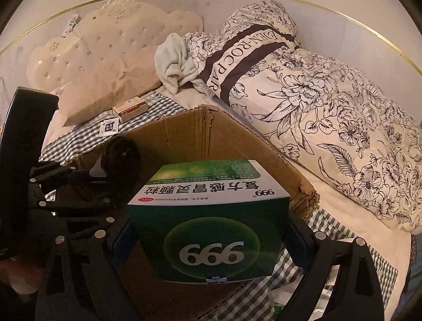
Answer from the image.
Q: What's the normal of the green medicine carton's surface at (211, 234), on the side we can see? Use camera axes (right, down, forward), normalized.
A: x=0.00, y=0.22, z=-0.97
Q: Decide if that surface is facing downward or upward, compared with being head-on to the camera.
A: down
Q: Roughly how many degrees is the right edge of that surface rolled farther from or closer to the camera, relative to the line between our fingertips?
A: 0 degrees
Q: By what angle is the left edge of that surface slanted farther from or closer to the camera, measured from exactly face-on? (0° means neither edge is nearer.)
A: 0 degrees
